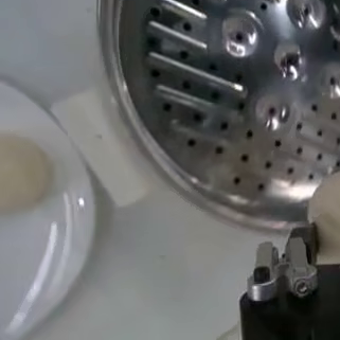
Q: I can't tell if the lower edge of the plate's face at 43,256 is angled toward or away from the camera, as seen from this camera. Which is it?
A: away from the camera
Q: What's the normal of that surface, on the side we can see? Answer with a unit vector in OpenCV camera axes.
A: (-0.01, 0.20, -0.98)
